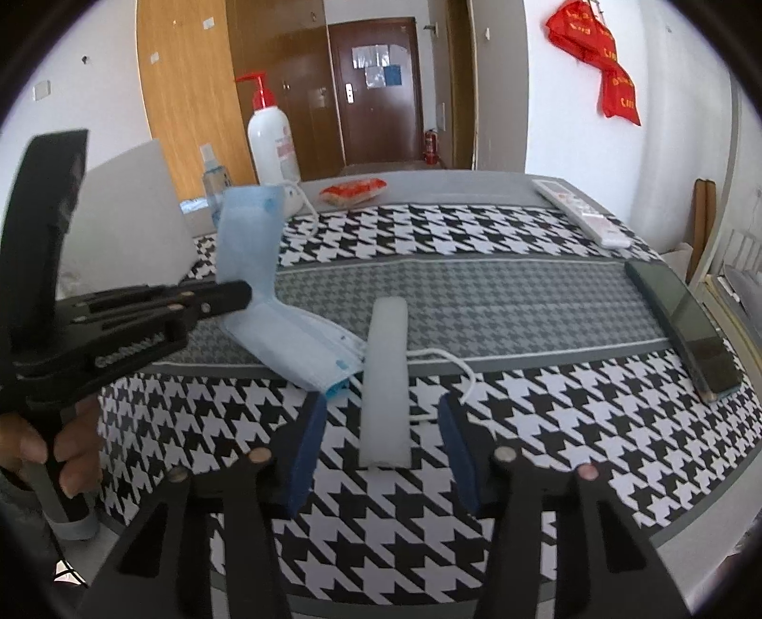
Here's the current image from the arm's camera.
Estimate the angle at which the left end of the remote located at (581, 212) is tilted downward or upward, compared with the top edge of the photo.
39° upward
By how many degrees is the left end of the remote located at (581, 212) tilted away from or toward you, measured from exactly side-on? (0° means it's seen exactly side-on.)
48° away from me
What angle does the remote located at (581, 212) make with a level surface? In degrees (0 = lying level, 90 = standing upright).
0°
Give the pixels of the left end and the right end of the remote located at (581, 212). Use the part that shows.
(534, 178) and (625, 252)
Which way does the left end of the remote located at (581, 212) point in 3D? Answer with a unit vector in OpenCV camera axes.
(-0.04, -0.66, 0.75)
